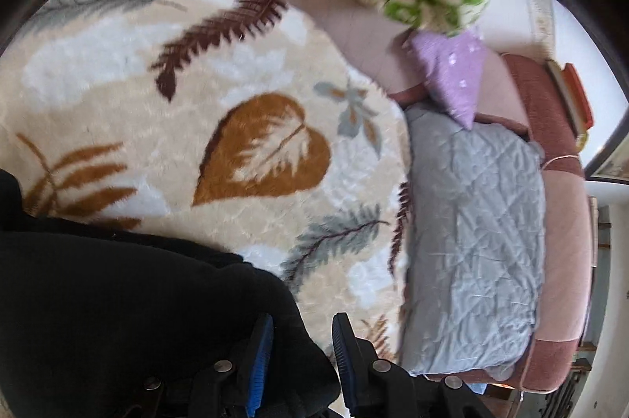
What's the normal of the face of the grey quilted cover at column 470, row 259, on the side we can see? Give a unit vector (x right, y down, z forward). [-0.10, -0.17, -0.98]
